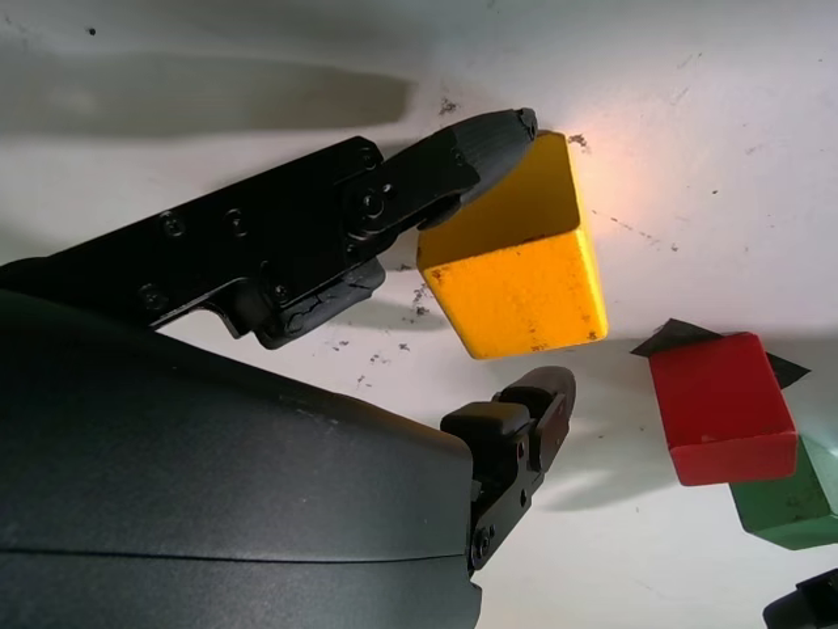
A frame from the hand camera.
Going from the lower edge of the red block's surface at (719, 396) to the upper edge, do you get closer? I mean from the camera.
No.

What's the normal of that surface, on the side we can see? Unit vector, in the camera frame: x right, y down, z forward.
(-0.48, -0.59, -0.65)

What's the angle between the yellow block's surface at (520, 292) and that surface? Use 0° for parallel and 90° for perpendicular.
87 degrees.

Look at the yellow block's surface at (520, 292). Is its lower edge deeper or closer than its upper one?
Deeper.

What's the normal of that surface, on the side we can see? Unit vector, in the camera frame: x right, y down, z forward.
(-0.10, 0.74, -0.66)

